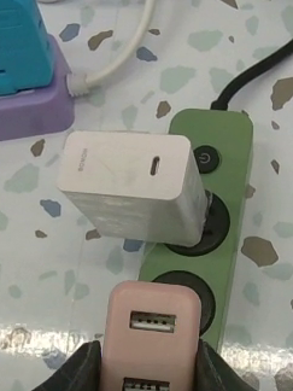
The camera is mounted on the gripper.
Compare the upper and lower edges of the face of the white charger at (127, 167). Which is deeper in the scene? upper
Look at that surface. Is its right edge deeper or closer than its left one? closer
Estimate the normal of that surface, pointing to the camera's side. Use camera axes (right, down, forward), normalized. x=-0.23, y=-0.38, z=-0.90
